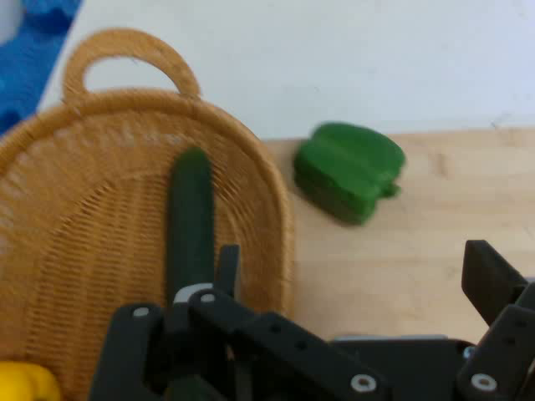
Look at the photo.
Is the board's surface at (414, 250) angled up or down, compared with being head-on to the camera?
Up

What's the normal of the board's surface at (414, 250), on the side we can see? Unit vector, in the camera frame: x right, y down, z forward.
(-0.07, -0.37, -0.92)

